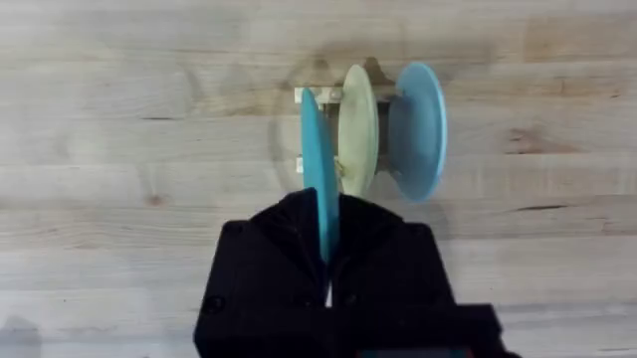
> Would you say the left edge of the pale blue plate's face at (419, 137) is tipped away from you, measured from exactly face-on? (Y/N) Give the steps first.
Normal (right, down, forward): x=-0.99, y=0.03, z=-0.15
Result: Y
